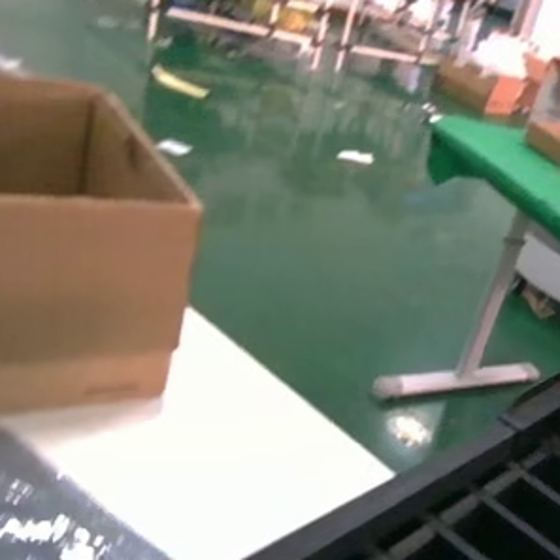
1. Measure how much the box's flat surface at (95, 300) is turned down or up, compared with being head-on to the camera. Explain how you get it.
Normal (right, down, forward): x=0.36, y=0.53, z=-0.77
Result: Down by 34°
